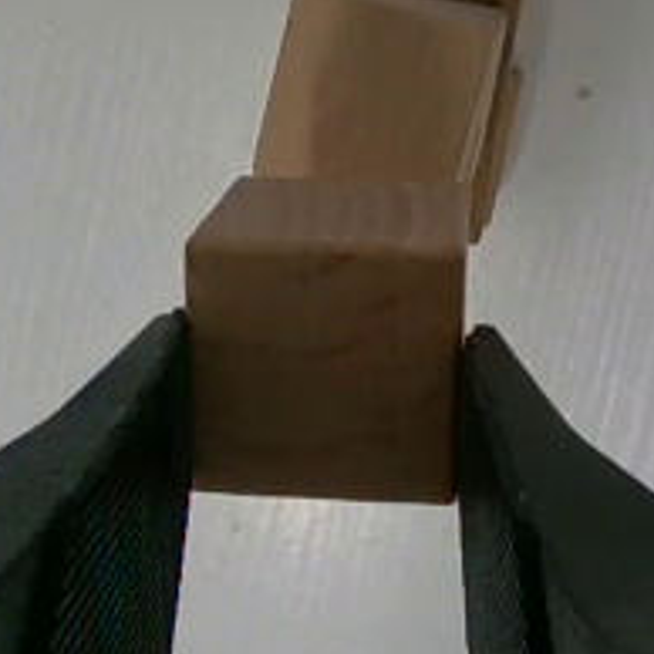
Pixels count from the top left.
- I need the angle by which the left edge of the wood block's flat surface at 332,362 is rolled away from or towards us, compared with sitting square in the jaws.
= away from us by 2°
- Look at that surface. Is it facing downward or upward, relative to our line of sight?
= downward
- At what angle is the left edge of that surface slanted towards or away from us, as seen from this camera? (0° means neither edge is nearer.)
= away from us by 5°
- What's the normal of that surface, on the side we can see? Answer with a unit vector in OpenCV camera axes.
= (-0.08, 0.32, -0.94)
